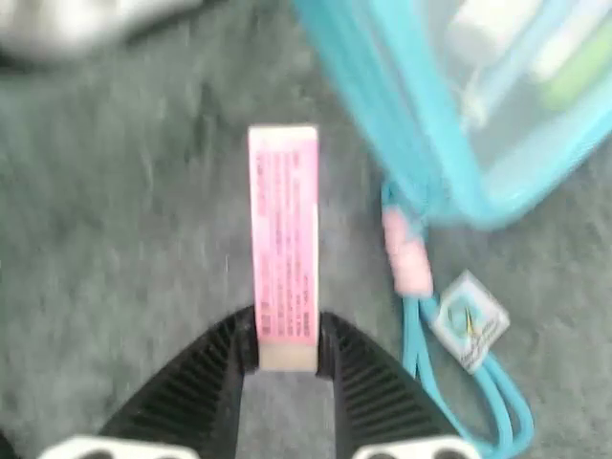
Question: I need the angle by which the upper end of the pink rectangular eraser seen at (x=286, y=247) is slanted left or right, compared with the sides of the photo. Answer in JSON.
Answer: {"direction": "left", "degrees": 1}

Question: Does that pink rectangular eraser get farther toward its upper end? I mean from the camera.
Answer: Nope.

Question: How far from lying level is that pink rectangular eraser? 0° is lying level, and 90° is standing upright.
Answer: 12 degrees.

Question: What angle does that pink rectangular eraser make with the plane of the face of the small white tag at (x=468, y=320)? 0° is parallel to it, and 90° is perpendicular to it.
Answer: 12 degrees.

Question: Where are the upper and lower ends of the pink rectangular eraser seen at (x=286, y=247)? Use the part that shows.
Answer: (x=284, y=125) and (x=288, y=371)

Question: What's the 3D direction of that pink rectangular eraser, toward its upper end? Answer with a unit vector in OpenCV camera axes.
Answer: (0.00, -0.91, -0.41)

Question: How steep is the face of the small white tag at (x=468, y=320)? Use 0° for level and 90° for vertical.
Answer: 1 degree.

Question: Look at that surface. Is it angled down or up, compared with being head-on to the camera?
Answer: Down.

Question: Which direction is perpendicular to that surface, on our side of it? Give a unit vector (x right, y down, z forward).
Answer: (0.06, 0.21, -0.98)

